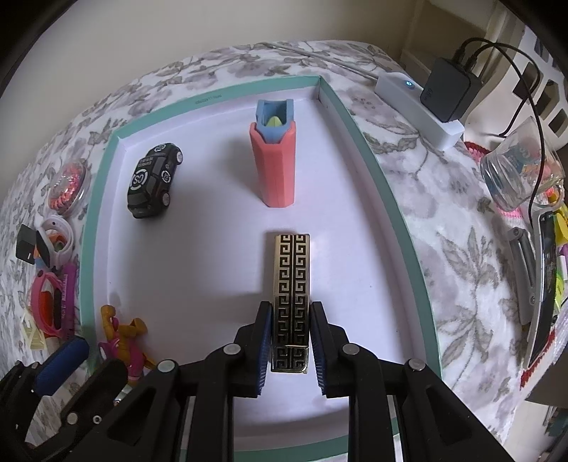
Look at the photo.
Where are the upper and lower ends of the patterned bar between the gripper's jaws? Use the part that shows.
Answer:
(293, 233) and (289, 373)
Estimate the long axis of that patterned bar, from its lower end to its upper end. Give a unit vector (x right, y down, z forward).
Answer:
(0.03, -0.93, 0.37)
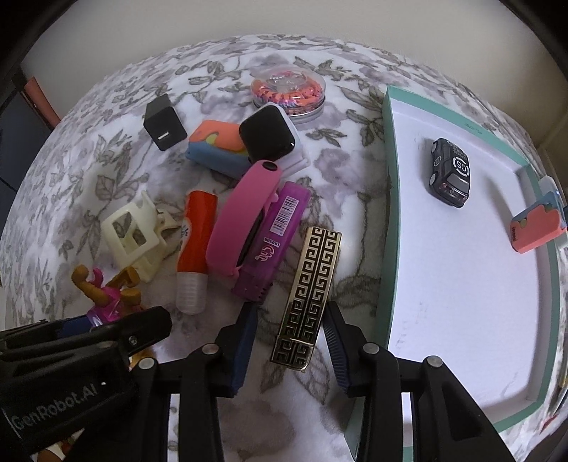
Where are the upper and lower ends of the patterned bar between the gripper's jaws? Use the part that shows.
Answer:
(326, 229) and (286, 367)
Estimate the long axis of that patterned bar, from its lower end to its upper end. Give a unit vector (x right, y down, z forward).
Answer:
(0.29, -0.90, 0.32)
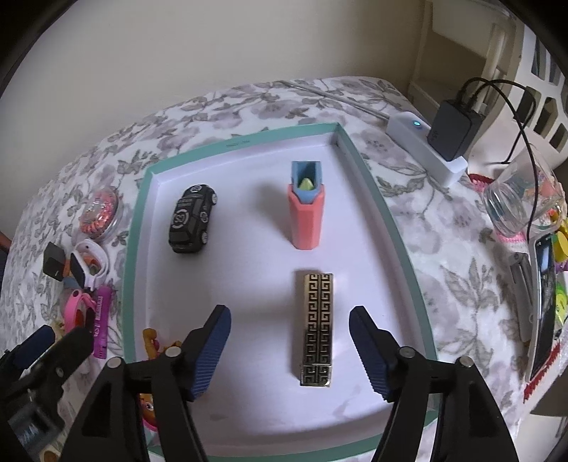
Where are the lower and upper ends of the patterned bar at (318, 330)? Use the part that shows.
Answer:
(313, 386) and (320, 273)
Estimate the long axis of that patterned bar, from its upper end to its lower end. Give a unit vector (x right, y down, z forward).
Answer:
(-0.09, 0.87, -0.48)
